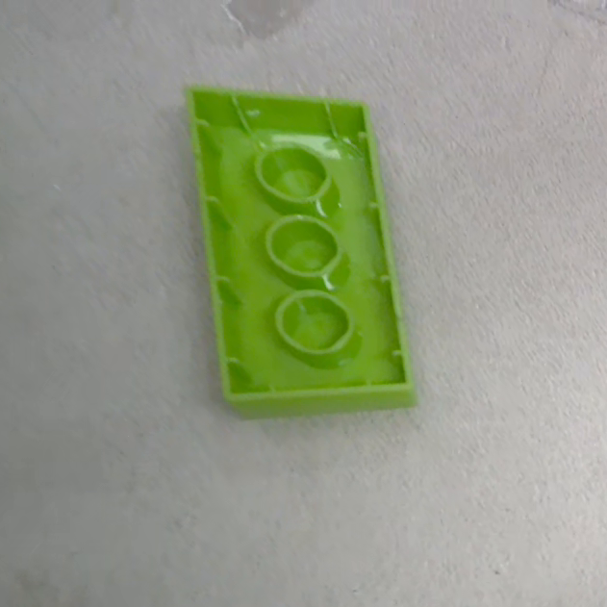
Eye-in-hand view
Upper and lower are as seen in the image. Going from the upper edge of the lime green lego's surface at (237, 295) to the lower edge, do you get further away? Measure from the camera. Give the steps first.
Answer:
Normal (right, down, forward): [-0.22, -0.48, -0.85]
Result: Nope.
